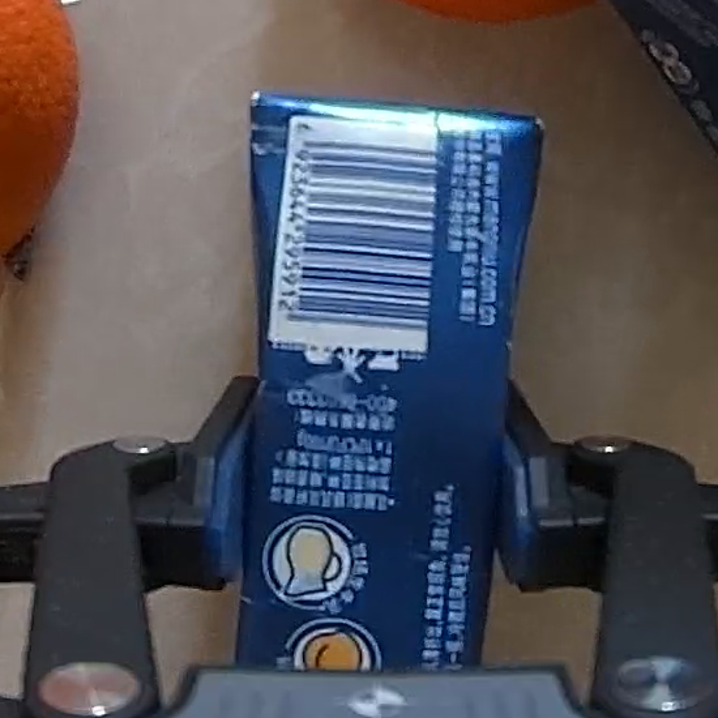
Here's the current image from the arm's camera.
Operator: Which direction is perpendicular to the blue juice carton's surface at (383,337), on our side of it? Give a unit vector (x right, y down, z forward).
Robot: [0.02, 0.04, -1.00]
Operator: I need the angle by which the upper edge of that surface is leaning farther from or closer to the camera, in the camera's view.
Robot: Closer by 1 degree
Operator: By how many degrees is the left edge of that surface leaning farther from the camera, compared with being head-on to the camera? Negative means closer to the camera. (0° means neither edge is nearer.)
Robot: -2
